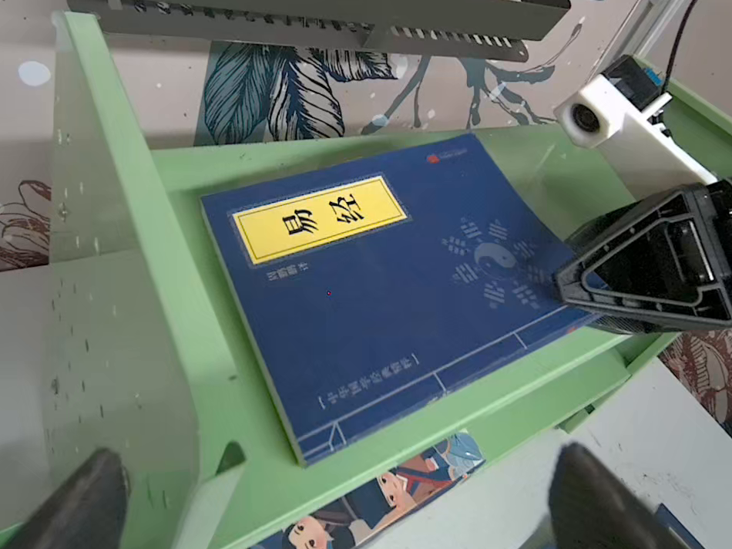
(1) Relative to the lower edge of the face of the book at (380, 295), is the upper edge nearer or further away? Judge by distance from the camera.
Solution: further away
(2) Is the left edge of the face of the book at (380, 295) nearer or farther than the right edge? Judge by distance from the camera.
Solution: nearer
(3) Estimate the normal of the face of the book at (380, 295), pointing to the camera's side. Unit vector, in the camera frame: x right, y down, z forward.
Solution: [0.30, -0.55, -0.78]
